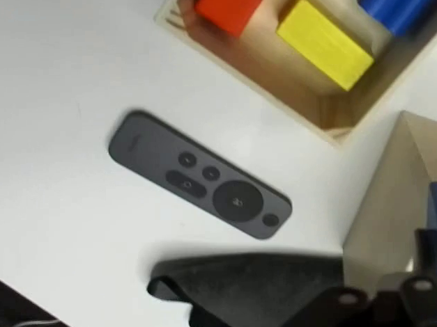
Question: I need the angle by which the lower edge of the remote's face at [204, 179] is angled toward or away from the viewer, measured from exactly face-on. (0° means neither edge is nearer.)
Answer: 28 degrees away

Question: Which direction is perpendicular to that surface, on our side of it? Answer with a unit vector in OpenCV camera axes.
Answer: x=-0.15, y=0.44, z=-0.89

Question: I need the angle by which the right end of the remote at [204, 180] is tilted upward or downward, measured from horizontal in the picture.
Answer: 31 degrees down

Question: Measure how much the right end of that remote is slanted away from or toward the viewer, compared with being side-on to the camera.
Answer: 7 degrees away

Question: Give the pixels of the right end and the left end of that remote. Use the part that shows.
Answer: [282, 226] and [117, 129]

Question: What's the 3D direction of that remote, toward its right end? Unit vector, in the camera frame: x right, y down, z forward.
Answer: x=0.84, y=0.53, z=0.12

